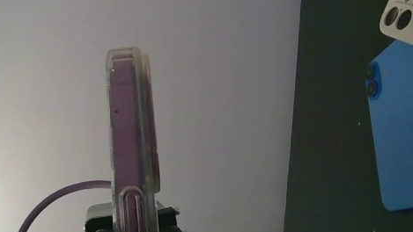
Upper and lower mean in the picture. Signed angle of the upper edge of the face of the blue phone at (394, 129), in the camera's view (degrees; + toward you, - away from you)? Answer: -7
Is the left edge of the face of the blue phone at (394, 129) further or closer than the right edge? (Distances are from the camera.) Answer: further
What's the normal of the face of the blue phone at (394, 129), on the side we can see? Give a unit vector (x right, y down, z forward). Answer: (-0.99, -0.07, -0.11)
